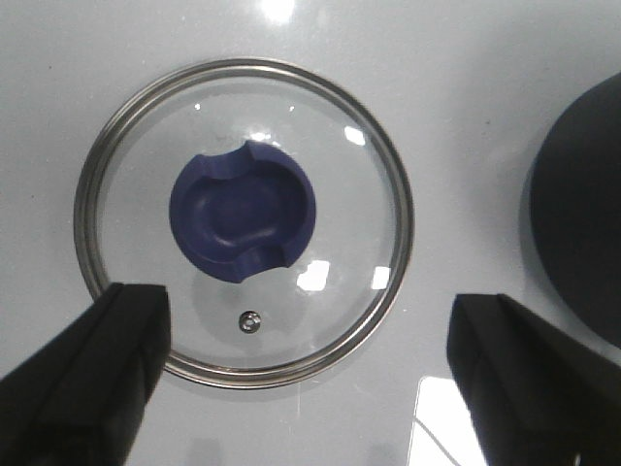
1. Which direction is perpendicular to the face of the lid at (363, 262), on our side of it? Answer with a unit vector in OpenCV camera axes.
(0.06, -0.05, -1.00)
